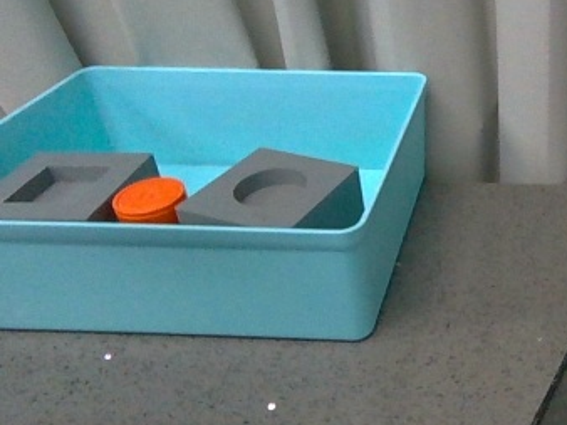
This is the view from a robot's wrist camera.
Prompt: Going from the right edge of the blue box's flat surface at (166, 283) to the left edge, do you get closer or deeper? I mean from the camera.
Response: Deeper.

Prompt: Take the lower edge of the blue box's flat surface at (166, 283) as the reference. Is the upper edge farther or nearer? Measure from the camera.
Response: Nearer.

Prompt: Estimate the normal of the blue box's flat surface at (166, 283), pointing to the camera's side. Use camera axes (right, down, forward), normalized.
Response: [-0.31, 0.64, -0.70]

